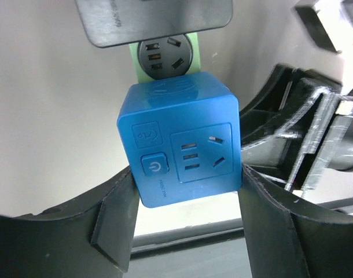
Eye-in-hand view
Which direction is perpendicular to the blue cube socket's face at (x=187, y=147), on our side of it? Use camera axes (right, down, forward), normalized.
x=0.06, y=0.37, z=-0.93

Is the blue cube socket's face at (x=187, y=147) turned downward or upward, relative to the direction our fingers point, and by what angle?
28 degrees upward

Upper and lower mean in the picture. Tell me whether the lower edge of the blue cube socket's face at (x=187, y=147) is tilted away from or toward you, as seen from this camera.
away from me

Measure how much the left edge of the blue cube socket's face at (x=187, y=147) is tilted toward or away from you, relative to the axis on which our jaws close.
7 degrees toward me

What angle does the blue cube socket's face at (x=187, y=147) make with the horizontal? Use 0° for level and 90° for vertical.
12 degrees

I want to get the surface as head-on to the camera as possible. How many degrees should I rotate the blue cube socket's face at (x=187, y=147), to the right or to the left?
turn it 6 degrees to the left

